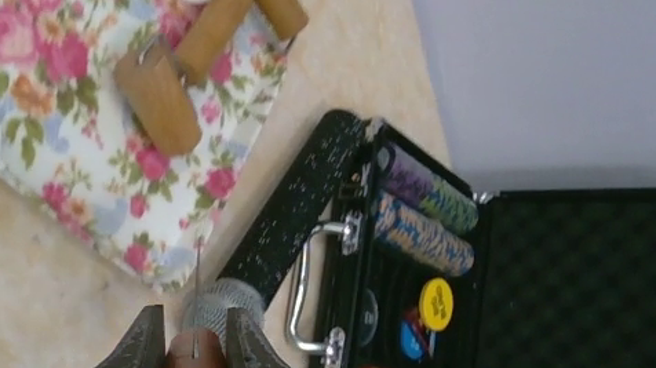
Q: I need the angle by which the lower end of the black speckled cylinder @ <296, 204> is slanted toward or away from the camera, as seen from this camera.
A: 39 degrees toward the camera.
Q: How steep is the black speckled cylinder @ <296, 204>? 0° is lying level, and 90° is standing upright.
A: 2 degrees.
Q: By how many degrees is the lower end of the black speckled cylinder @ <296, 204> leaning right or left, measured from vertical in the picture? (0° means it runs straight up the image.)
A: 32 degrees left.
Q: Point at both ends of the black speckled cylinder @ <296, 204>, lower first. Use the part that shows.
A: <242, 291> and <352, 113>
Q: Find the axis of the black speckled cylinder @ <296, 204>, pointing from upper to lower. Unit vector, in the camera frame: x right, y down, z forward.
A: [-0.38, 0.65, -0.66]
